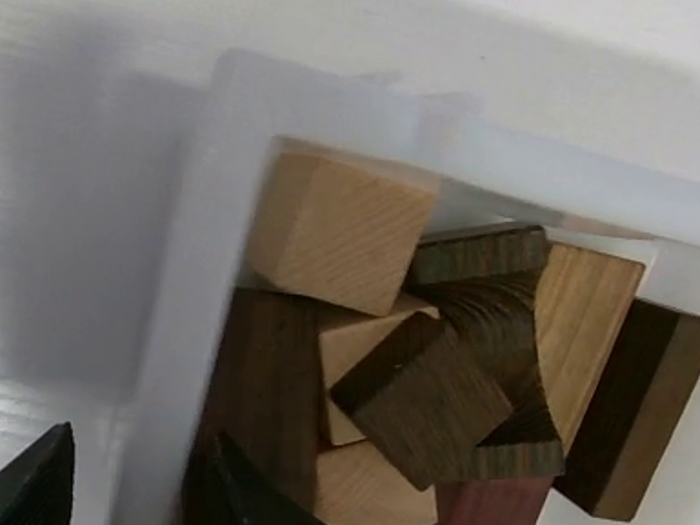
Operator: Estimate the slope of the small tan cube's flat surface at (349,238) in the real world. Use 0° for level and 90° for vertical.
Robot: 6 deg
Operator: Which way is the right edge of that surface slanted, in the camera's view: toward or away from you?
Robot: away
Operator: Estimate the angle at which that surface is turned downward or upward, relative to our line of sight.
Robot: down by 5 deg
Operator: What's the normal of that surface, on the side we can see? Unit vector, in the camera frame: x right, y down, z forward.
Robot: x=0.32, y=0.12, z=-0.94
